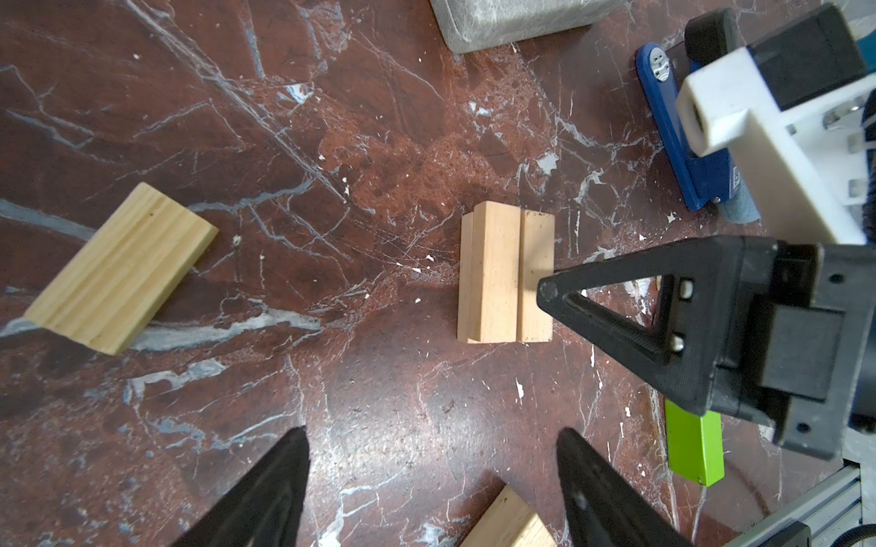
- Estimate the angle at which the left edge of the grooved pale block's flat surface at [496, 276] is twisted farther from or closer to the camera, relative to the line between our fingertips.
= 23 deg closer
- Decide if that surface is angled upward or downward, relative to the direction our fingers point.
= up
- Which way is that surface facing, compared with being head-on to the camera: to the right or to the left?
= right
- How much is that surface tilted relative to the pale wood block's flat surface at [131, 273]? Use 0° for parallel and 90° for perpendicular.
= 1 deg
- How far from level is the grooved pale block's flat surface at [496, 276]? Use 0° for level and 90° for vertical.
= 1 deg
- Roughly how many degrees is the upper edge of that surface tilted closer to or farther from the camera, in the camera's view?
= 3 deg farther
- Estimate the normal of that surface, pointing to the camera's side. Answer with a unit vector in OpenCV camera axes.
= x=0.41, y=-0.05, z=-0.91
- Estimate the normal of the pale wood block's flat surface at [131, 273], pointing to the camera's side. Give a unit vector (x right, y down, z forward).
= x=0.39, y=-0.03, z=-0.92
